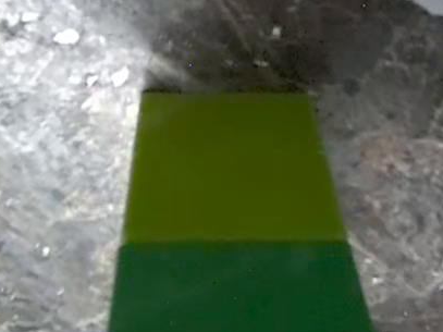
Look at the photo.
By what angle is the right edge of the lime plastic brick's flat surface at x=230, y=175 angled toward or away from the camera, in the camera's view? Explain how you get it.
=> Normal (right, down, forward): [0.00, -0.82, -0.57]
Result: Away from the camera by 1 degree.
